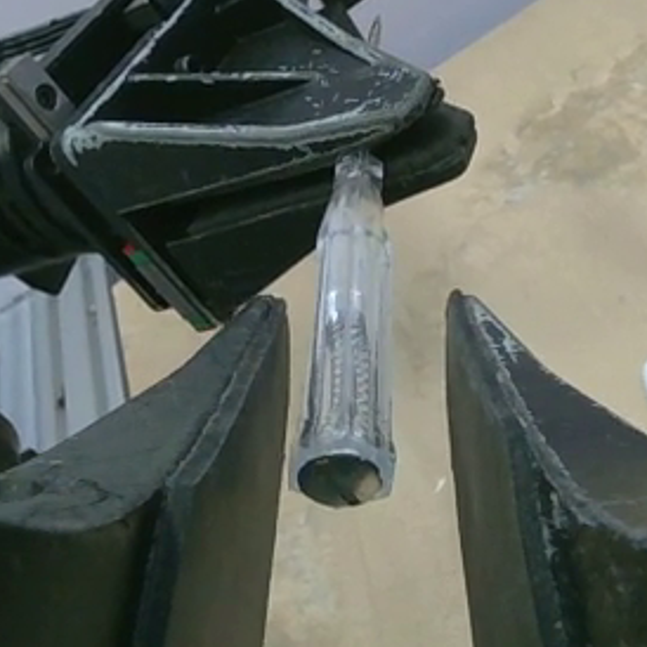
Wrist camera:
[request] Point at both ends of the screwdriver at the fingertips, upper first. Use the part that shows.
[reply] <358, 151> and <344, 507>
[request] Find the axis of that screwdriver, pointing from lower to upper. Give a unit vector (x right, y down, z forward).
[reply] [0.05, -0.65, 0.76]
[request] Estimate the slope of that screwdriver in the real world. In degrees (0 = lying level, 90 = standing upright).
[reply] 8°
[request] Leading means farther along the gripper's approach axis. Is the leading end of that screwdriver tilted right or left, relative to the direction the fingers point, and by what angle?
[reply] 0°
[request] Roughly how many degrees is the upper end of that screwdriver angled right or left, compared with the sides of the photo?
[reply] right by 2°
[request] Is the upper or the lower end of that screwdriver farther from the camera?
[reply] upper
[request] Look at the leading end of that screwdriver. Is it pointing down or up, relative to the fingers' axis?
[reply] down
